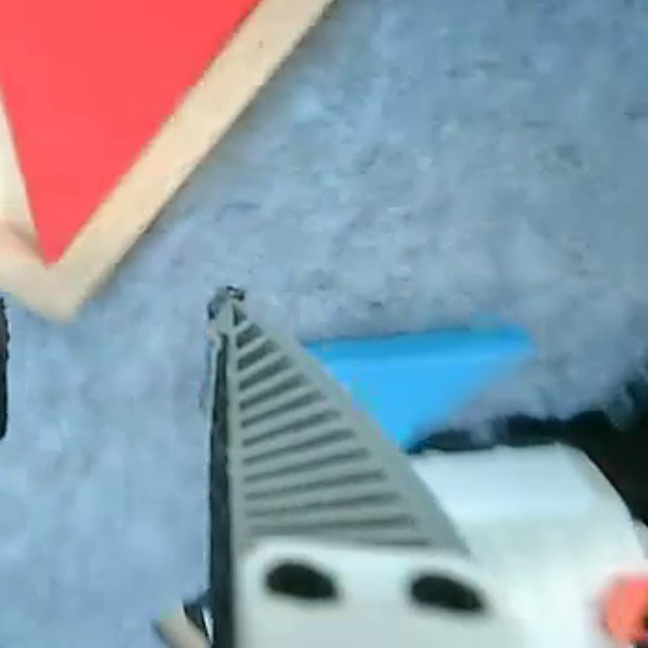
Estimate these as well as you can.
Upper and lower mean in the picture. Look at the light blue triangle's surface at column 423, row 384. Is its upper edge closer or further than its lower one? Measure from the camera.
closer
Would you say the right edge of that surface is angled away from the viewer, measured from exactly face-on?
yes
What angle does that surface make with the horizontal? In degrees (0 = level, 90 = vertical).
6 degrees
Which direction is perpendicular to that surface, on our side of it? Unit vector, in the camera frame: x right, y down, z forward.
x=0.28, y=0.71, z=-0.64
